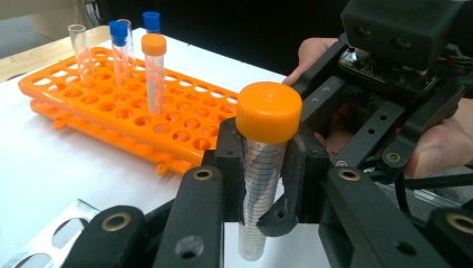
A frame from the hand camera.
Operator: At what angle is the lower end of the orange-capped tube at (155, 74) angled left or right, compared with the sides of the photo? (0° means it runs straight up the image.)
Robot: Right by 2°
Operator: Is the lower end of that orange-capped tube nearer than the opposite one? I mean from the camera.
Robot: Nope
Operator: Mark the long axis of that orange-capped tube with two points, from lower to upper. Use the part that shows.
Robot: (156, 113) and (153, 33)
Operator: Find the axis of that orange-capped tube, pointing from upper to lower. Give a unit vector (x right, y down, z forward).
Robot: x=-0.21, y=0.65, z=0.73
